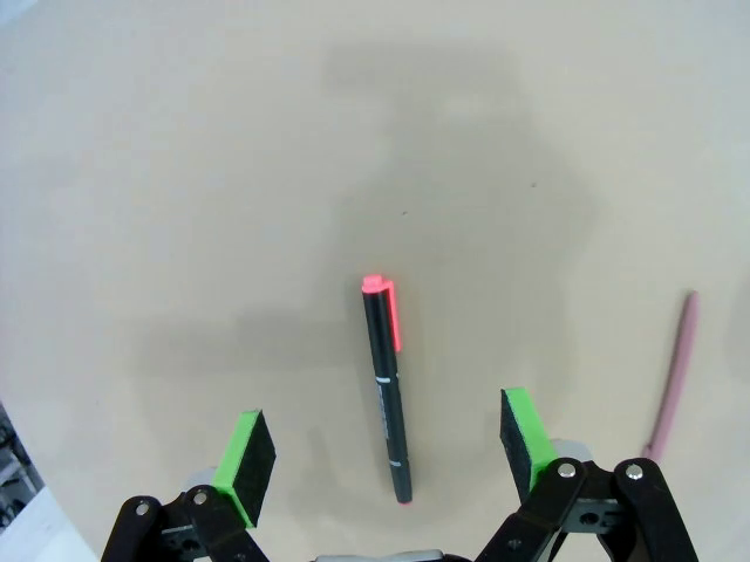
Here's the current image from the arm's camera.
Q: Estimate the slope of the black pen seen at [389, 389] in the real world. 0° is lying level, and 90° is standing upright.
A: 0°
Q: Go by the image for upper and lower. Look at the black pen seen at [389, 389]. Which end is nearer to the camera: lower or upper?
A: Upper
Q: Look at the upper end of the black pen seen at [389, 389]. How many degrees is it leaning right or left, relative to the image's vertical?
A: Left by 7°
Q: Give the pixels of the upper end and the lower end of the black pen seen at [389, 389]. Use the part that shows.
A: [376, 274] and [403, 503]
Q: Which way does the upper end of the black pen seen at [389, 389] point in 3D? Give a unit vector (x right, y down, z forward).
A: x=-0.12, y=-0.95, z=-0.28
